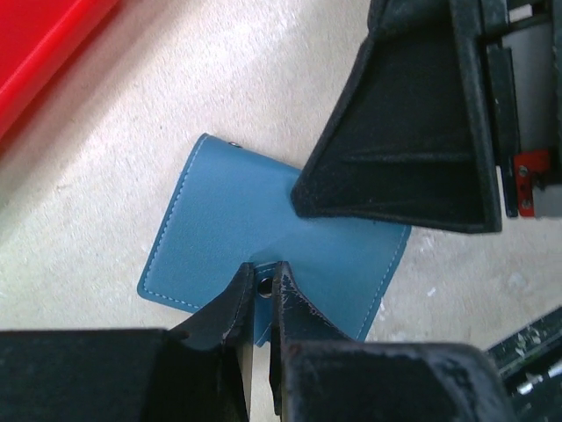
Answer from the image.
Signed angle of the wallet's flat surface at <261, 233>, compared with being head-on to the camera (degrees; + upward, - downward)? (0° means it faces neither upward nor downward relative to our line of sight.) -8
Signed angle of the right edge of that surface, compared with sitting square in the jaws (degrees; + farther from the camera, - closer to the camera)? 0
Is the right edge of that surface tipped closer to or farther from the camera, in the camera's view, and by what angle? Closer to the camera by 3°
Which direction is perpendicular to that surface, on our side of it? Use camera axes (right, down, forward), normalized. [0.01, 0.07, -1.00]
